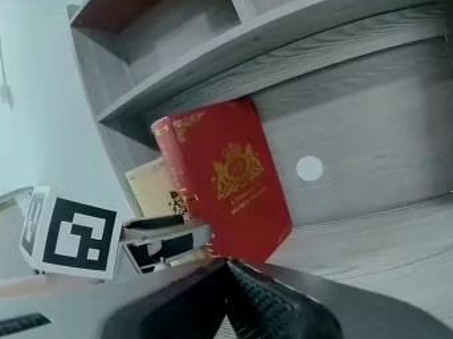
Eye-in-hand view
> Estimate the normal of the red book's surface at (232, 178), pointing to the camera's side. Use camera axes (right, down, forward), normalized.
(0.63, -0.06, -0.77)
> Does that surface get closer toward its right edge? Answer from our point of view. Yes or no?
No
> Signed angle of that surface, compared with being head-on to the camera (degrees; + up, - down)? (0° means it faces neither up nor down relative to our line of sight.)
2
